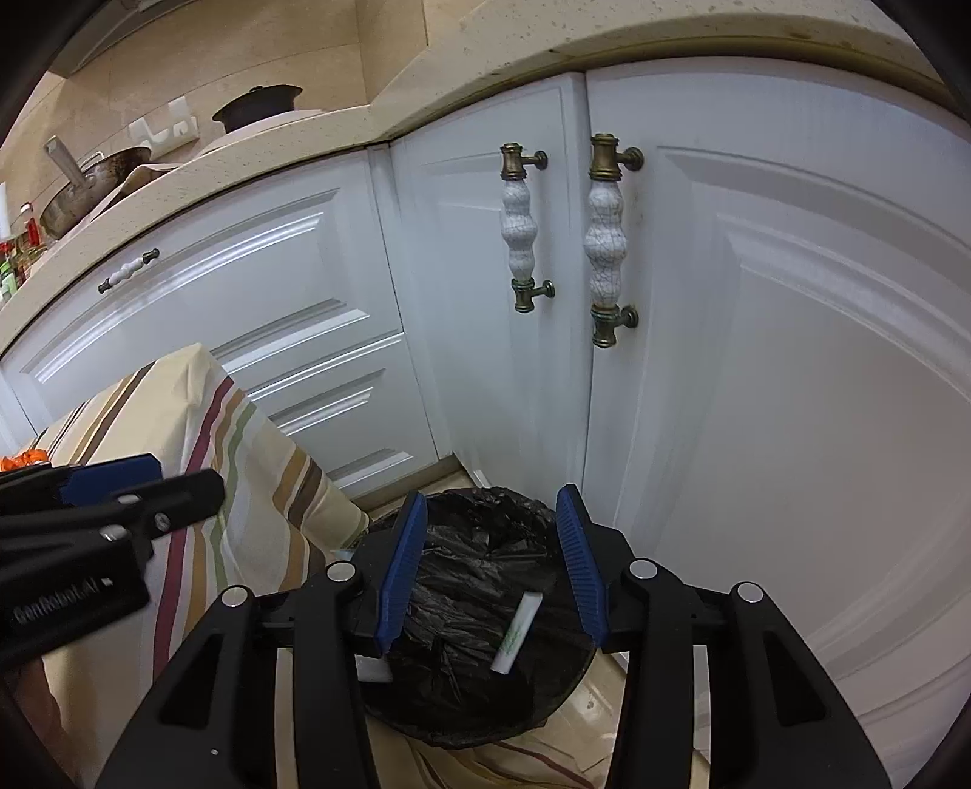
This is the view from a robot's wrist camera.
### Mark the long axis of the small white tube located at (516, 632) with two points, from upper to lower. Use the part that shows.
(535, 590) and (497, 673)

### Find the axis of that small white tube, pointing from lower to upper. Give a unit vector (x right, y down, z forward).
[0.41, -0.78, 0.48]

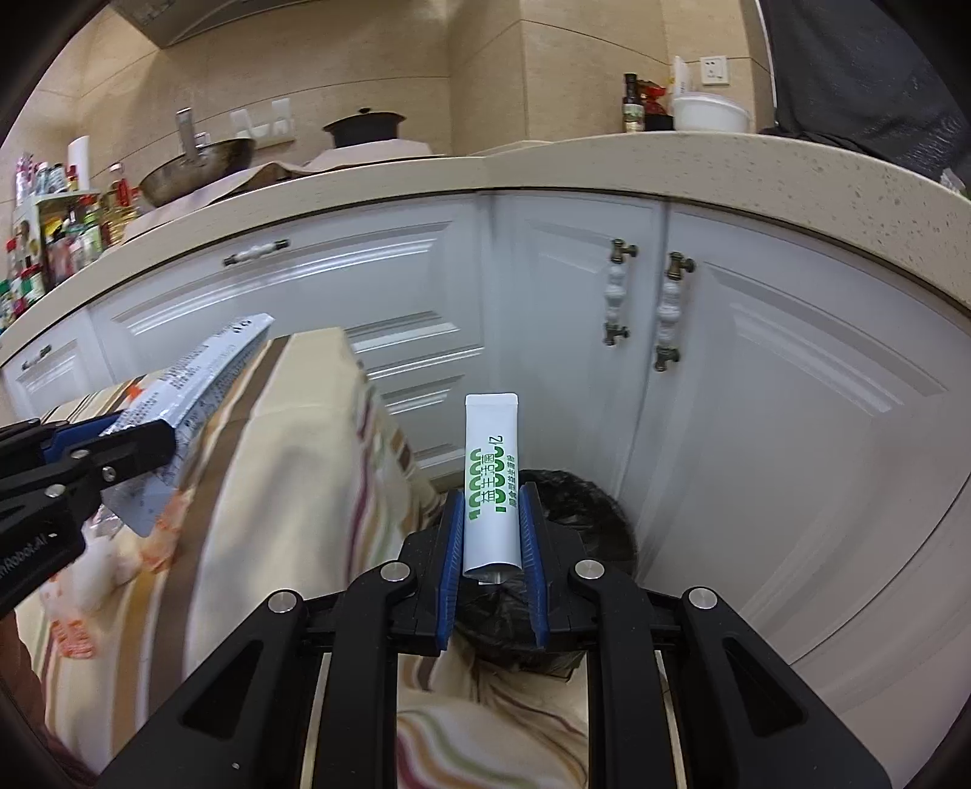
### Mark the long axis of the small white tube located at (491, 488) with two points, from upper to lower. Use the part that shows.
(493, 393) and (489, 583)

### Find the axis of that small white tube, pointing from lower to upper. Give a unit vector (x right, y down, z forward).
[0.03, -0.63, 0.78]

